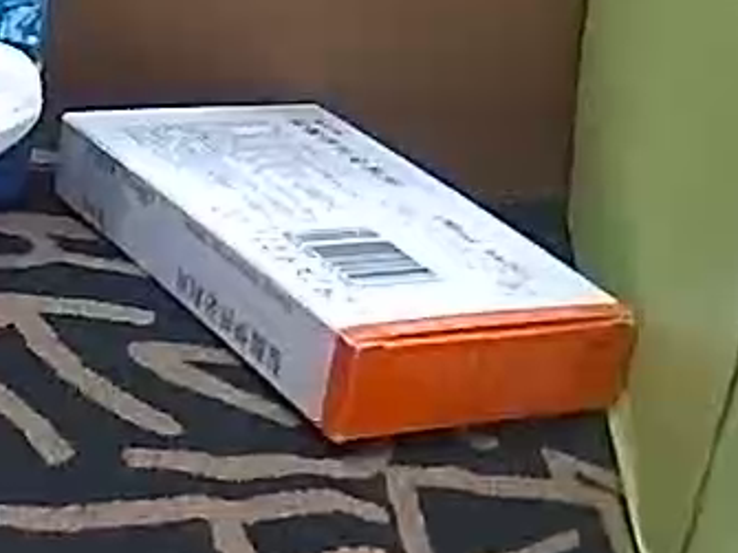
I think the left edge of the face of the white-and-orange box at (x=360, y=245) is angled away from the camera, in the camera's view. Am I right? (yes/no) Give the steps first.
Normal (right, down, forward): x=0.17, y=-0.91, z=-0.37
Result: No

